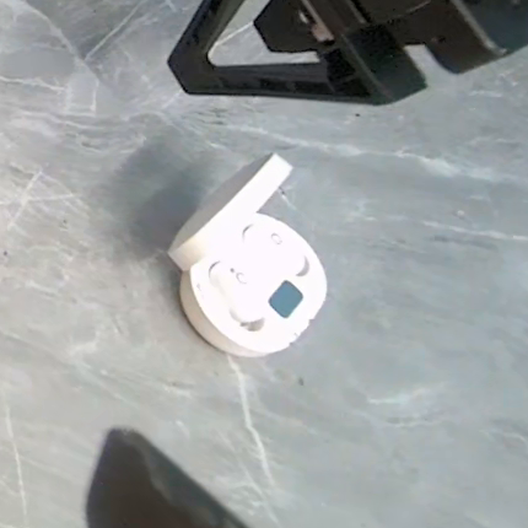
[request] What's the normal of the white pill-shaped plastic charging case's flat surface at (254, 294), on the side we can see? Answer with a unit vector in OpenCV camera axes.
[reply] x=0.64, y=-0.21, z=-0.74
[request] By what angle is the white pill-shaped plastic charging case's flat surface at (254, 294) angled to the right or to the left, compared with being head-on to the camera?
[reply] 40° right
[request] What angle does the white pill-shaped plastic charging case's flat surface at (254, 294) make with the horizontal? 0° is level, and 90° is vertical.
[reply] 13°
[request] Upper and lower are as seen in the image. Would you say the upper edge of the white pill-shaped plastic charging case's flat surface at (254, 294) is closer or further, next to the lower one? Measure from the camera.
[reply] further
